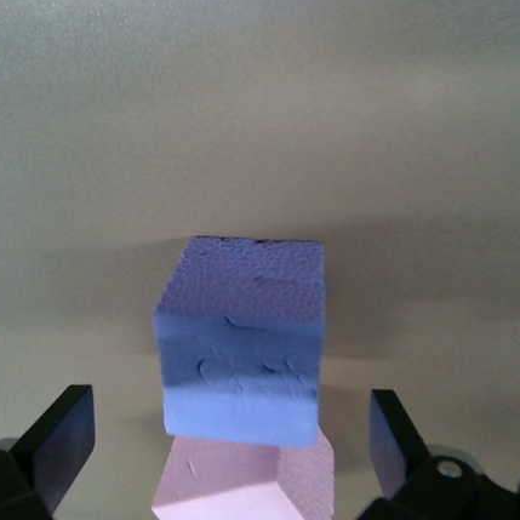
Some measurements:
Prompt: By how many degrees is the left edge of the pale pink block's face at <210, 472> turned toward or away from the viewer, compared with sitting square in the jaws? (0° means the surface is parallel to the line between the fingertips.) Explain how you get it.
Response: Normal (right, down, forward): x=-0.44, y=-0.79, z=-0.44
Line between the fingertips: x=1.00, y=-0.02, z=-0.01
Result: Away from the viewer by 25 degrees.

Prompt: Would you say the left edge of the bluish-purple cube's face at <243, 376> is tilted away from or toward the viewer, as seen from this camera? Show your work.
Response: Normal (right, down, forward): x=-0.11, y=0.47, z=-0.87
Result: Away from the viewer.

